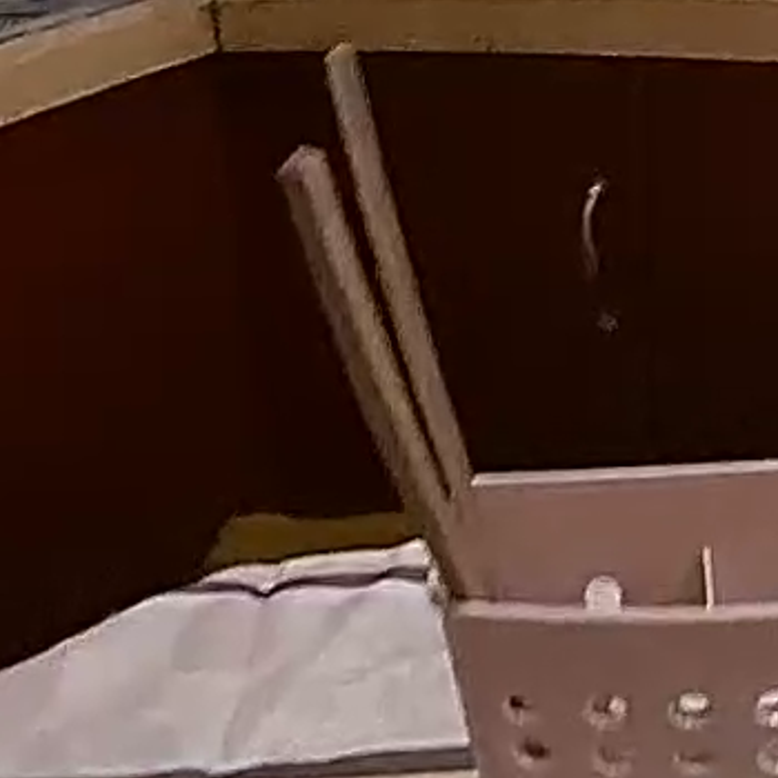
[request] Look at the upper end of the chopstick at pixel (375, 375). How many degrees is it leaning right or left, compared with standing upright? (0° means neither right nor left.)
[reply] left by 11°
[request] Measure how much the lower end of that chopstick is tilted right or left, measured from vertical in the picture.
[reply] right by 21°
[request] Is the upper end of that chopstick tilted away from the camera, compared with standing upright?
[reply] no
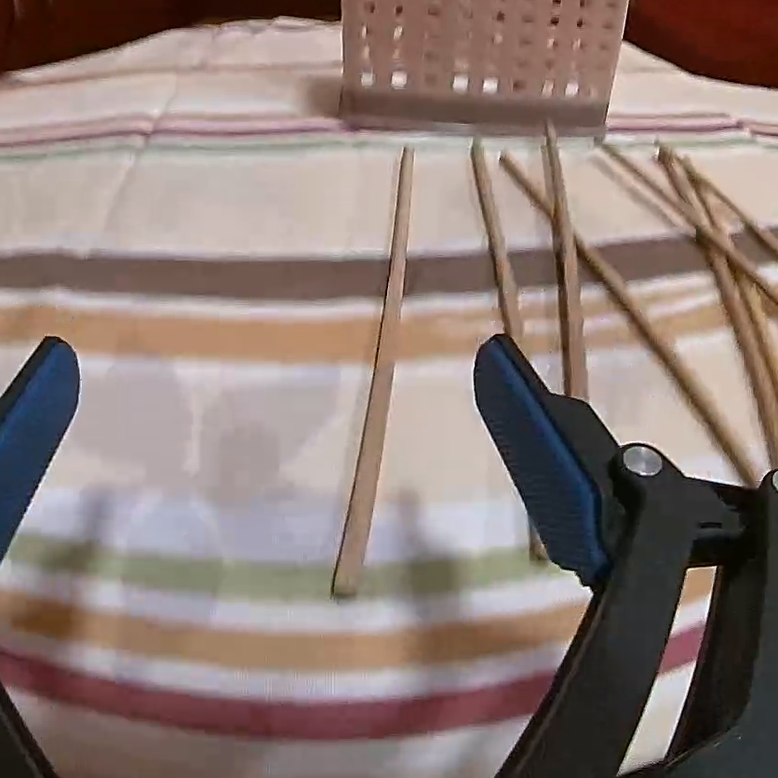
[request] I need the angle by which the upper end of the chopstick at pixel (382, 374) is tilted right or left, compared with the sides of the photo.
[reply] right by 8°
